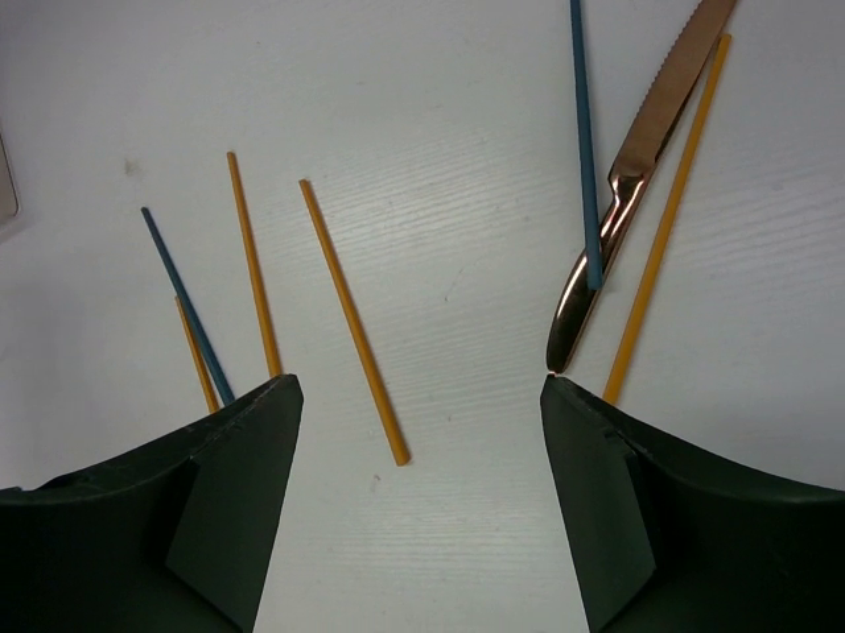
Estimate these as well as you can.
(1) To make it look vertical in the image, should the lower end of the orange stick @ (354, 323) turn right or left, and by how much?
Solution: turn it 20 degrees left
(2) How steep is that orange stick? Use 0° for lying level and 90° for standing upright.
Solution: 0 degrees
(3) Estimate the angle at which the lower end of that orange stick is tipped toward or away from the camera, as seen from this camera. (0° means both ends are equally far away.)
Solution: 8 degrees toward
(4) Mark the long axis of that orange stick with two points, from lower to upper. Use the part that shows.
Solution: (405, 464) and (303, 179)
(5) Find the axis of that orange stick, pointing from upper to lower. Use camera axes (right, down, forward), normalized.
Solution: (0.35, 0.93, -0.09)
